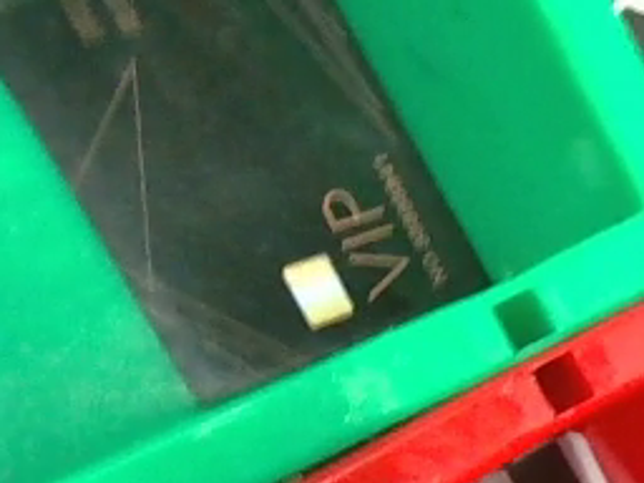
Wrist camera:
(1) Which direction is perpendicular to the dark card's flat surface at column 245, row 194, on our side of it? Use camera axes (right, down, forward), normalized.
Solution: x=0.08, y=-0.25, z=-0.96
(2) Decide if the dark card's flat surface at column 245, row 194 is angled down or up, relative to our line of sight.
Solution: up
